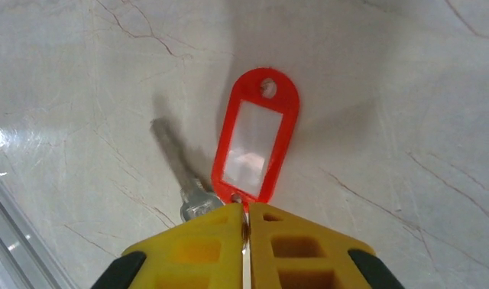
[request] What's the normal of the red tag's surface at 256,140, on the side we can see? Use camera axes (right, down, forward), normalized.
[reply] x=-0.50, y=0.29, z=-0.82
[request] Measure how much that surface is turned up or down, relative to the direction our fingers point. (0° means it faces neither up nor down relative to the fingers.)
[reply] up by 14°
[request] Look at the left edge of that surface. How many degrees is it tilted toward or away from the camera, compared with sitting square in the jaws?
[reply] away by 30°
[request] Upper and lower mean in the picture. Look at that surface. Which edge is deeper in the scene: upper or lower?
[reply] lower
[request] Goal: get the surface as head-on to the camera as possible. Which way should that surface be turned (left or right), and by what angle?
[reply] turn it right by 29°
